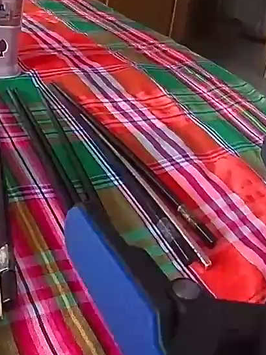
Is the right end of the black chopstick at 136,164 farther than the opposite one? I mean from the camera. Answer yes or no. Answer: no
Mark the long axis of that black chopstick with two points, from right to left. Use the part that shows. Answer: 215,247 and 50,84
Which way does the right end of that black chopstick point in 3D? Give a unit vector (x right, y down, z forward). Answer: [0.61, 0.60, -0.51]
